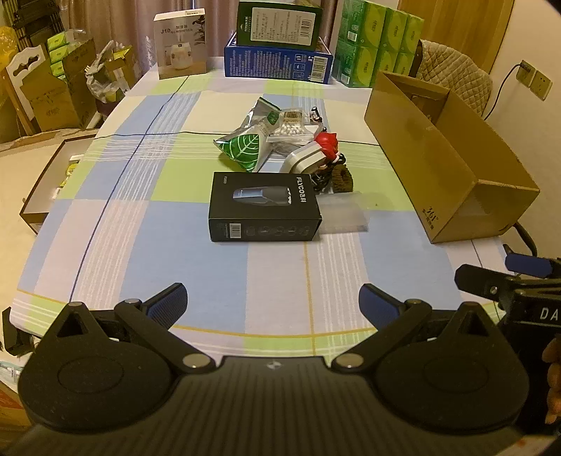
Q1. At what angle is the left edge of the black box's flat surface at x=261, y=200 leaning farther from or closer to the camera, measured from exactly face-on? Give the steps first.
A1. Normal (right, down, forward): (0.13, -0.53, -0.84)
Result: 5° closer

